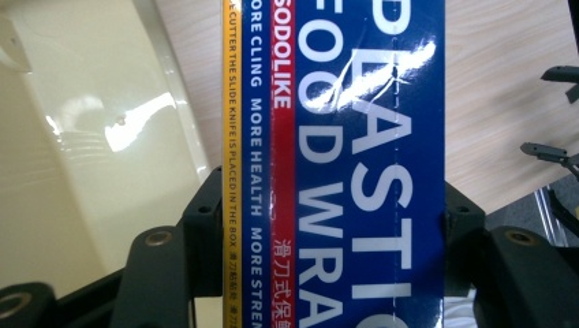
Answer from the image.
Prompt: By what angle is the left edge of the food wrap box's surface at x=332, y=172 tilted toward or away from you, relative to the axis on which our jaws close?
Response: Toward by 3°.

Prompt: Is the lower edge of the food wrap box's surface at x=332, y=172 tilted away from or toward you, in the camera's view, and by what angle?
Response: Away by 3°.

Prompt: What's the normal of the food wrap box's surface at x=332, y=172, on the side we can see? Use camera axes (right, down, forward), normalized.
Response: [0.05, 0.02, -1.00]

